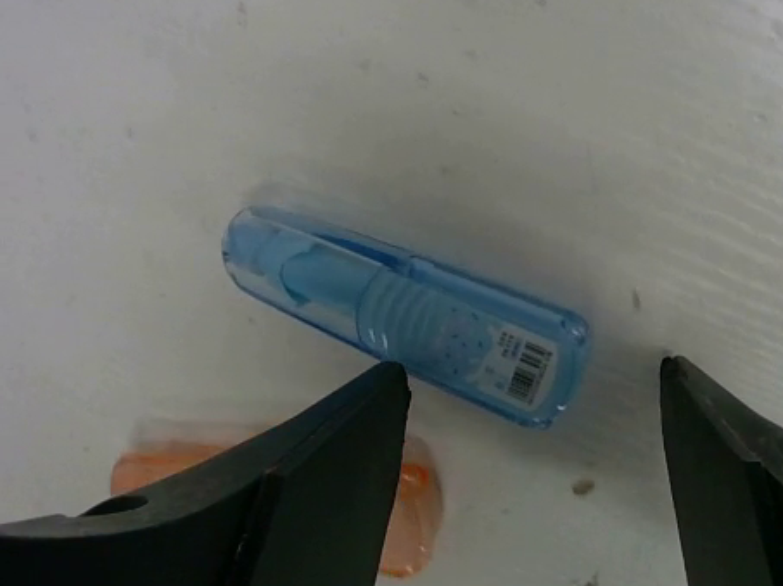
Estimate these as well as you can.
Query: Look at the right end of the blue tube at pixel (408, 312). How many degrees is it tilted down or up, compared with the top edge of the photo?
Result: Down by 24°
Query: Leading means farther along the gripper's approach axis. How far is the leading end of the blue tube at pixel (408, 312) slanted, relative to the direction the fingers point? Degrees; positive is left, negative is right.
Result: 68
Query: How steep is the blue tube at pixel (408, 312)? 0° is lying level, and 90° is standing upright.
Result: 3°
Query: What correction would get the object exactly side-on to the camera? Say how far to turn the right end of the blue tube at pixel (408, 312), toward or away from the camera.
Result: Turn it away from the camera by 17°
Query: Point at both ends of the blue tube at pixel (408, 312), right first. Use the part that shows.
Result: (578, 386) and (224, 231)
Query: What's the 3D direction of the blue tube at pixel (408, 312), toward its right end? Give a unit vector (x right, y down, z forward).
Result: [0.87, 0.39, -0.31]
